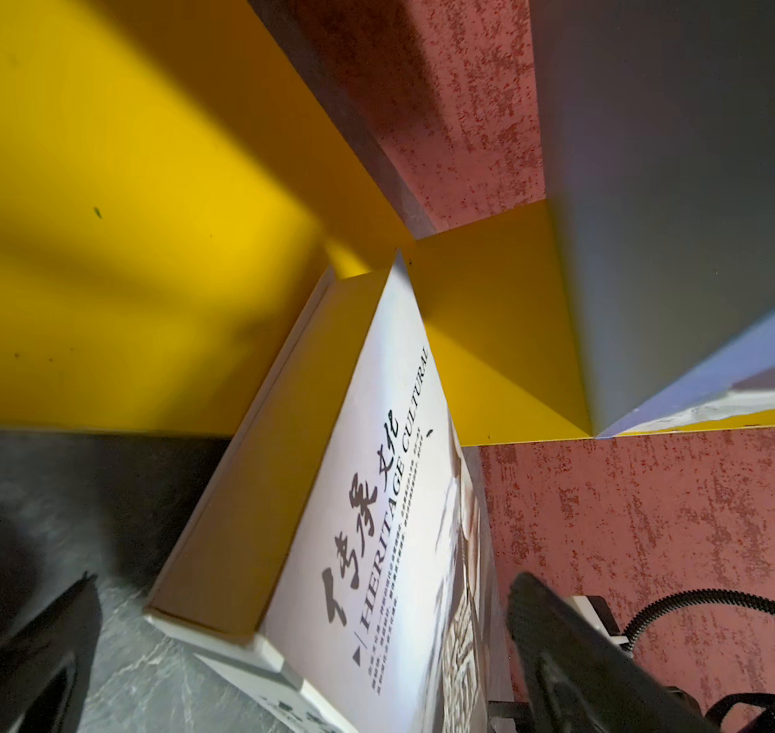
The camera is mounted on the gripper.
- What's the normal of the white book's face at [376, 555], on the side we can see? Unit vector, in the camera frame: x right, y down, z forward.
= [0.93, -0.09, -0.36]
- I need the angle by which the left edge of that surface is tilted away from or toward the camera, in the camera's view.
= toward by 67 degrees
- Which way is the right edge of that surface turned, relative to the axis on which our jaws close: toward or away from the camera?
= away
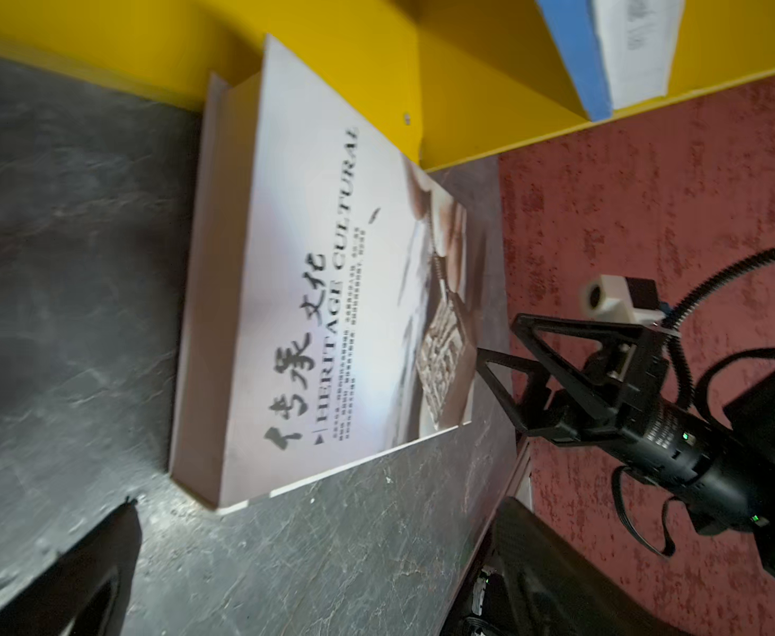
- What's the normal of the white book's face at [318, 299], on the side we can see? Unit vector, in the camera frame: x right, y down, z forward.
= [0.85, 0.05, -0.52]
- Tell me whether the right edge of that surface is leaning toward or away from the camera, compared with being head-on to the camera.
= away
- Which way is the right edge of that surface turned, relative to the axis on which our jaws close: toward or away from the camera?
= away
